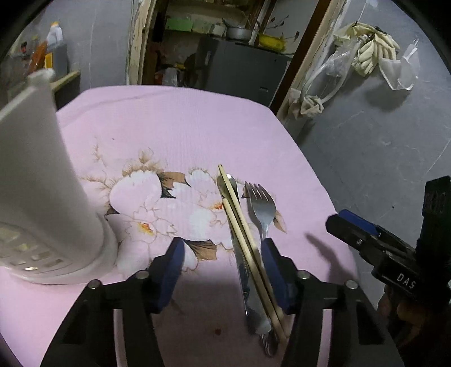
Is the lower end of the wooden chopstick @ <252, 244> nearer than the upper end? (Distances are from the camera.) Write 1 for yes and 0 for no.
1

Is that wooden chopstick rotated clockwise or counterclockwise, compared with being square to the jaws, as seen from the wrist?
Counterclockwise.

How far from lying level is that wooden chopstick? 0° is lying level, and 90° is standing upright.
1°.

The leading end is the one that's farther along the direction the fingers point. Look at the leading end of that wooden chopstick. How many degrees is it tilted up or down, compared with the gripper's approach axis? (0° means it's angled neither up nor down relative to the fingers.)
43° up.

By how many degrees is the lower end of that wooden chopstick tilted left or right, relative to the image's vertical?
21° right.

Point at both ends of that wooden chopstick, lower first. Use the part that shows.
<281, 323> and <220, 164>

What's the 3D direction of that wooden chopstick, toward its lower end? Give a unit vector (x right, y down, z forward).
[0.31, 0.78, -0.55]

